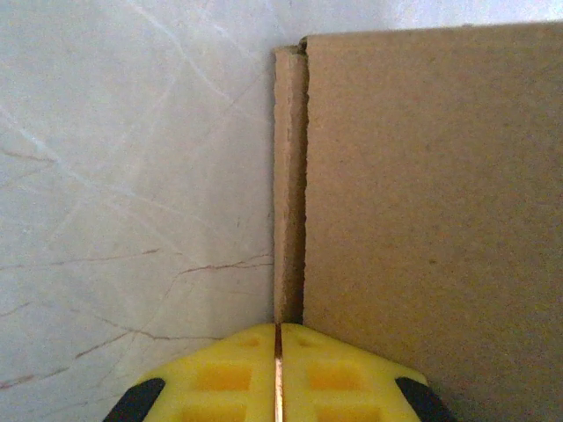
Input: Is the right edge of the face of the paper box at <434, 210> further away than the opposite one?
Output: no
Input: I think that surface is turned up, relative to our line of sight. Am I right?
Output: no
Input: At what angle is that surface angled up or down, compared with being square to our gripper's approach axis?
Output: 7 deg up
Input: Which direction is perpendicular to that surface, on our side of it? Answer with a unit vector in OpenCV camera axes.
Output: (-0.58, 0.26, -0.77)
